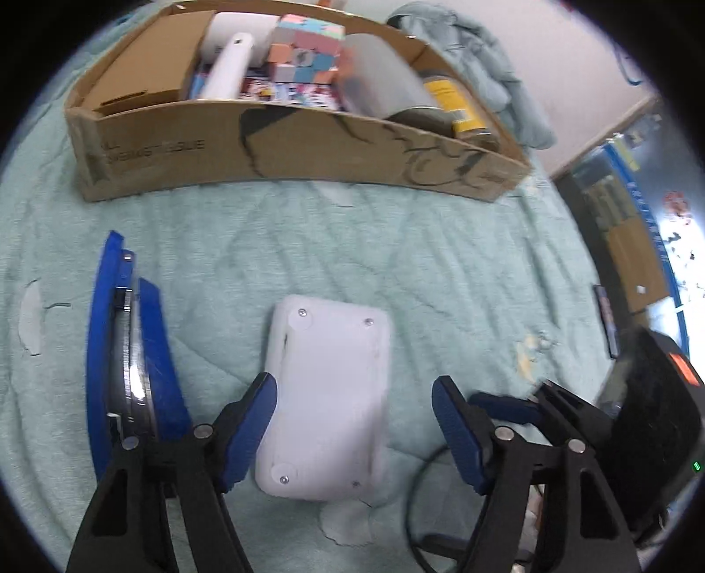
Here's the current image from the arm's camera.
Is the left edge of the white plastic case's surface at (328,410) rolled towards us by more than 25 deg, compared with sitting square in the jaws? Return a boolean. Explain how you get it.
Normal (right, down, forward): [0.27, -0.38, -0.88]
Line between the fingertips: [1.00, 0.01, 0.01]
Result: false
